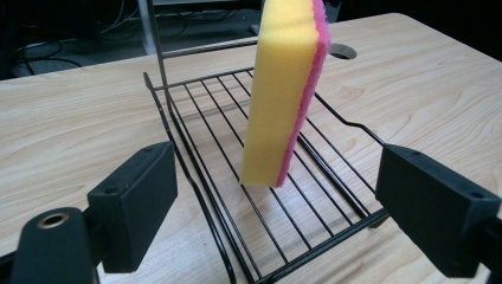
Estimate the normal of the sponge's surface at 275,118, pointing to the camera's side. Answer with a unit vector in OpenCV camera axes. [-0.14, 0.73, -0.67]
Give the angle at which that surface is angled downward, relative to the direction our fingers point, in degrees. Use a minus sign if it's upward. 30
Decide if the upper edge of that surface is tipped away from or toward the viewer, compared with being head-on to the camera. Toward.
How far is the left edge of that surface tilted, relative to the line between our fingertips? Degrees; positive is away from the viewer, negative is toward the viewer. 8
